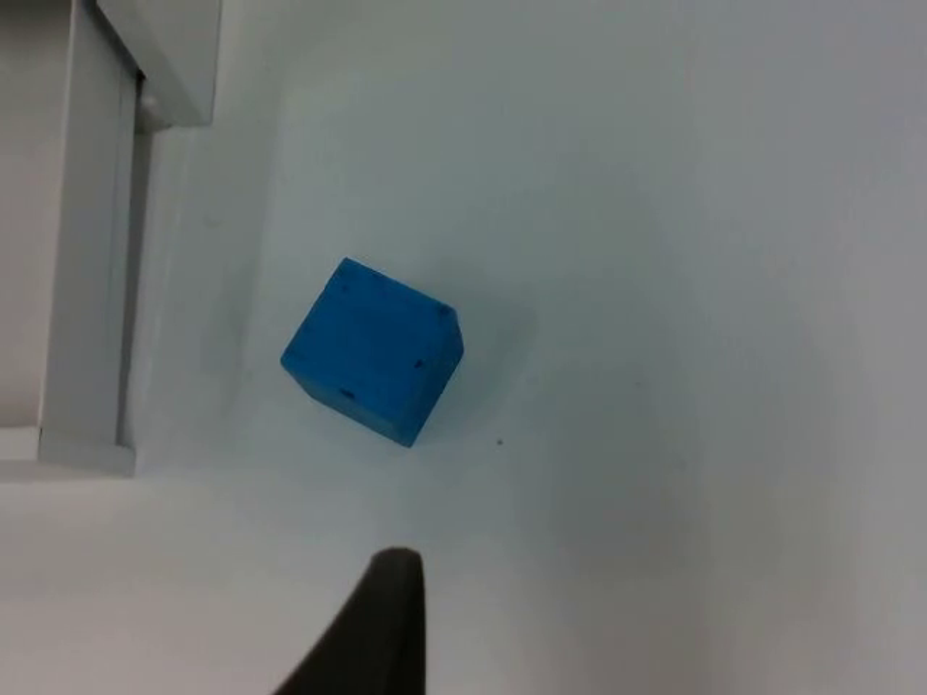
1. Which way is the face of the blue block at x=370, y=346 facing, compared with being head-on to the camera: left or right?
left
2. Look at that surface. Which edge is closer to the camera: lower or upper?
the lower edge
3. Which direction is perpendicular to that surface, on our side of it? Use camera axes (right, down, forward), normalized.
(-0.08, -0.34, -0.94)
